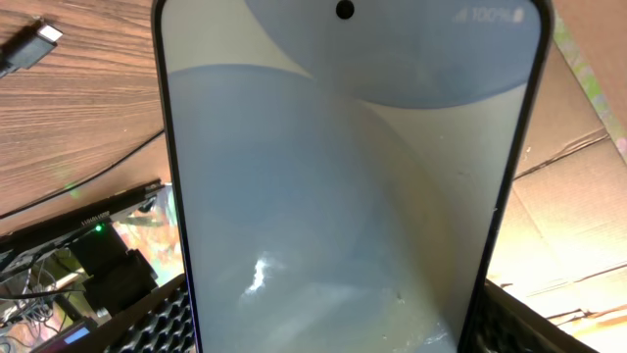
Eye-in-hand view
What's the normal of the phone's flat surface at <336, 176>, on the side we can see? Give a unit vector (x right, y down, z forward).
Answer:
(-0.08, 0.35, -0.93)
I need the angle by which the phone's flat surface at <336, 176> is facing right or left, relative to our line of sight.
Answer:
Left by 1 deg.
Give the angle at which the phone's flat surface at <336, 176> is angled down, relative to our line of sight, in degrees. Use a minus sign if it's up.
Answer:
20
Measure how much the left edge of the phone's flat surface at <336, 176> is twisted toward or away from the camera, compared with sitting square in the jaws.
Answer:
Away by 4 deg.
